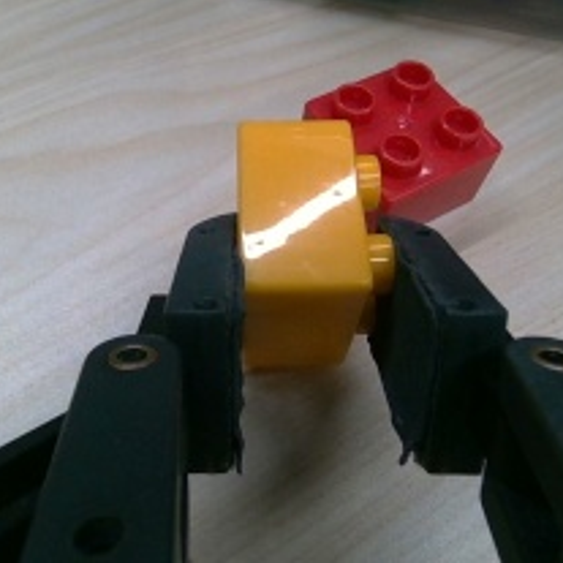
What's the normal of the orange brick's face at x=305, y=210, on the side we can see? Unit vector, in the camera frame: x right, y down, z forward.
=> x=-0.03, y=-0.41, z=-0.91
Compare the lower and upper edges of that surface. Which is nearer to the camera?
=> Lower
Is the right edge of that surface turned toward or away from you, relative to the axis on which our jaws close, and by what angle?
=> 4° toward
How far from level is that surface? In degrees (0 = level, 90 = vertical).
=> 7°
